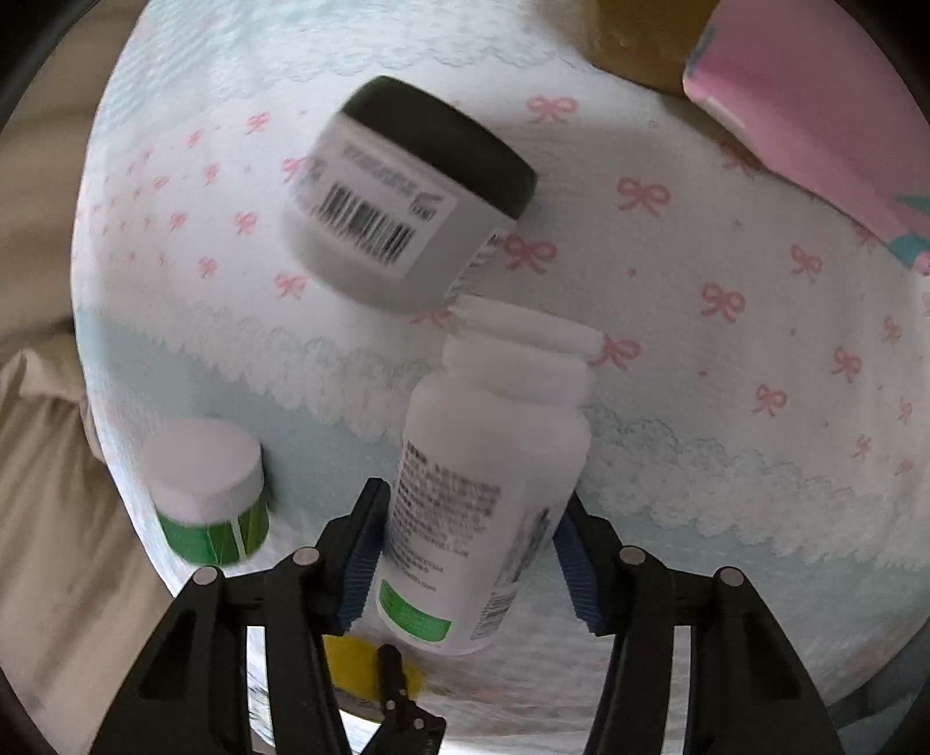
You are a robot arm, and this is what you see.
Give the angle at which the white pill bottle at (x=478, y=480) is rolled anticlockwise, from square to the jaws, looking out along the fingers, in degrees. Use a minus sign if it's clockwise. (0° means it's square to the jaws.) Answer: -17
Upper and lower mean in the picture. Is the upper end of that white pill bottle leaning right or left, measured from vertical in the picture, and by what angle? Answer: right by 20°
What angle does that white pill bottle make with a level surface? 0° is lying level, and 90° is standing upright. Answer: 14°
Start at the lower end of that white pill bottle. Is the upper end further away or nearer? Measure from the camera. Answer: nearer
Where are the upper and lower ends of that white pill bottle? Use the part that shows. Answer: (x=536, y=310) and (x=414, y=645)
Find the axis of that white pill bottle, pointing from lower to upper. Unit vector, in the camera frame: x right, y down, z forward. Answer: [0.30, -0.94, -0.13]
